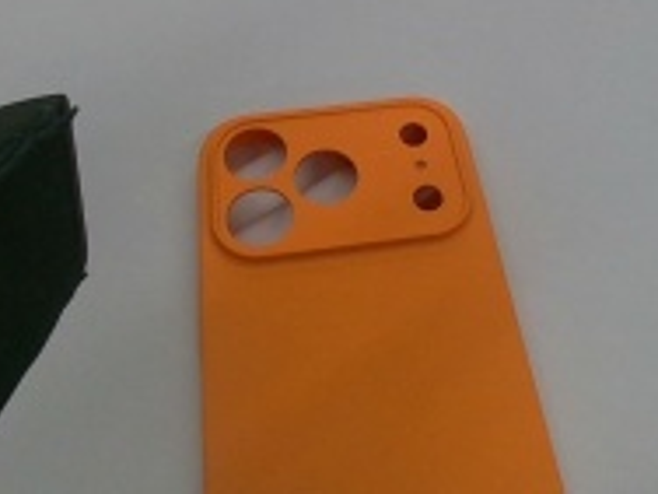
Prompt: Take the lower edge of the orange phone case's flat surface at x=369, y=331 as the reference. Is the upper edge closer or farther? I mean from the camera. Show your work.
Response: Normal (right, down, forward): [-0.02, -0.41, -0.91]
Result: Farther.

